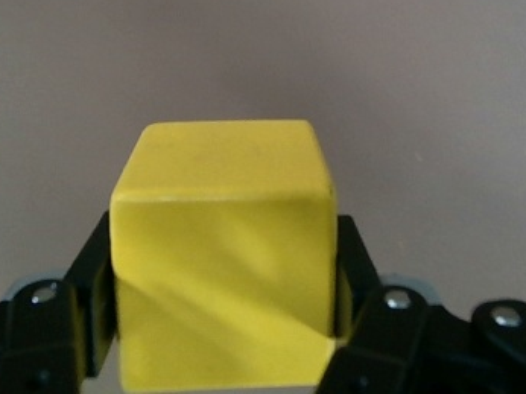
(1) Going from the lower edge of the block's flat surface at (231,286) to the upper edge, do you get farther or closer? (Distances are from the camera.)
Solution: closer
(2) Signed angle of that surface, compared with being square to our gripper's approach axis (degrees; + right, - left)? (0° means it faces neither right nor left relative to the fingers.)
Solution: 2
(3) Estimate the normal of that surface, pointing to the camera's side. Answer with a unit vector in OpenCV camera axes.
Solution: x=0.03, y=0.36, z=-0.93
